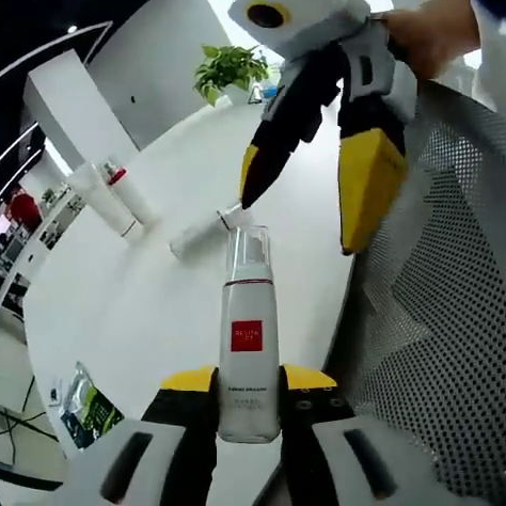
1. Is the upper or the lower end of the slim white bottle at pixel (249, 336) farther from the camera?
The upper end.
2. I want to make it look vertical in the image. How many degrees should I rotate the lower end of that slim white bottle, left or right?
Turn it left by 2°.
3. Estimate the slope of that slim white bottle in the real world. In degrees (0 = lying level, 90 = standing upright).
5°.
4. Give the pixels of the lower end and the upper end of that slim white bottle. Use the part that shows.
(252, 443) and (245, 227)
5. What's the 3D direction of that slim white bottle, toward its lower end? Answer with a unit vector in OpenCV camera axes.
[0.04, 0.80, -0.60]
